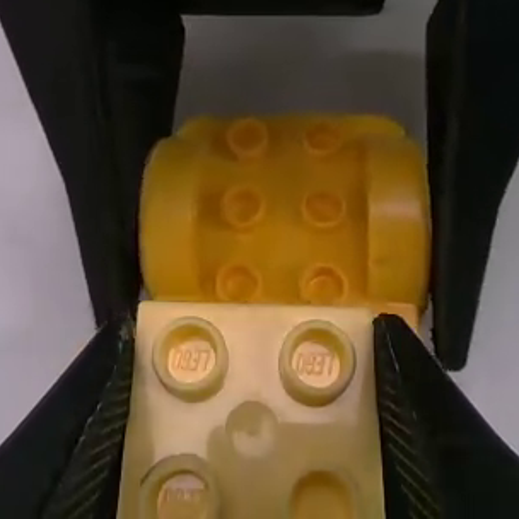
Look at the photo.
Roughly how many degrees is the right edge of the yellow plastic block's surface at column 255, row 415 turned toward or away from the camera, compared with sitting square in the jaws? Toward the camera by 5°.
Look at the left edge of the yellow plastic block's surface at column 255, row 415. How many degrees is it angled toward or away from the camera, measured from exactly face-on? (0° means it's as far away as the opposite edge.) Away from the camera by 4°.
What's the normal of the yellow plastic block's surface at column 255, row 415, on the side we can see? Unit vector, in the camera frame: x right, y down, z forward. [-0.07, -0.32, -0.95]
